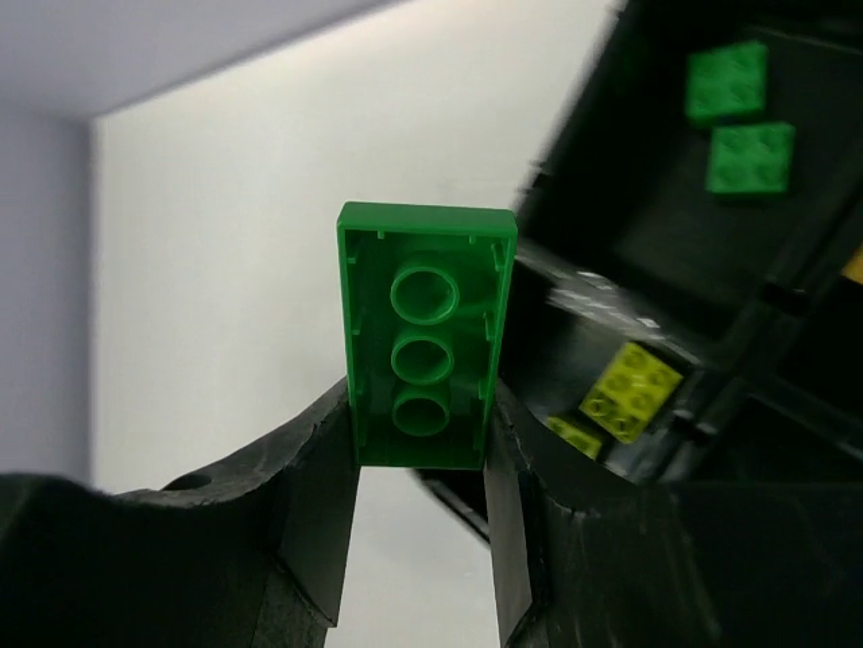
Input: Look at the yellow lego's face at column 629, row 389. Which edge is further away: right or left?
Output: the left edge
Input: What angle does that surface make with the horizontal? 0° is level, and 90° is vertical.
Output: 5 degrees
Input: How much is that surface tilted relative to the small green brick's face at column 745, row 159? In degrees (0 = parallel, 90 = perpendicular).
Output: 1 degree
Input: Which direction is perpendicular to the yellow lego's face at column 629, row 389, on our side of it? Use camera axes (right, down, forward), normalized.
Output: [-0.66, 0.01, -0.75]
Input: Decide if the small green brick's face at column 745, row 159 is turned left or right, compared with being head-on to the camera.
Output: left
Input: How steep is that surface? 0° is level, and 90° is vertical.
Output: 4 degrees
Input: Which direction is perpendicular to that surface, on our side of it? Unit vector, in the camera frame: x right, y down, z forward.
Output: [-0.65, 0.00, -0.76]
